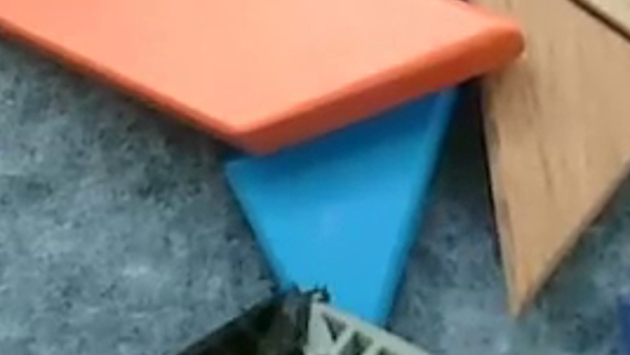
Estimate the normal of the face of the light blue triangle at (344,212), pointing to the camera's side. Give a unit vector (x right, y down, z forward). x=-0.23, y=-0.10, z=-0.97
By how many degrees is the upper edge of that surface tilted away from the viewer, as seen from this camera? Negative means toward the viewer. 4
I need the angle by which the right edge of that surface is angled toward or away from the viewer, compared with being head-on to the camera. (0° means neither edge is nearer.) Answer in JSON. {"direction": "toward", "degrees": 12}
